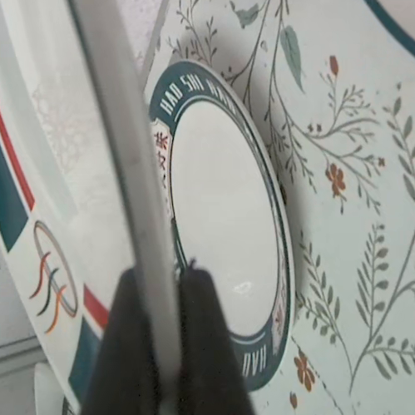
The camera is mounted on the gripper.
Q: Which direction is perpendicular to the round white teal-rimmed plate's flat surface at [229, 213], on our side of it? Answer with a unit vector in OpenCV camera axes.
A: [-0.87, 0.21, -0.44]
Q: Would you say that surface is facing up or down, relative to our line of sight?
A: down
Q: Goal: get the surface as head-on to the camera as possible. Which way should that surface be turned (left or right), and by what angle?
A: turn it right by 61°
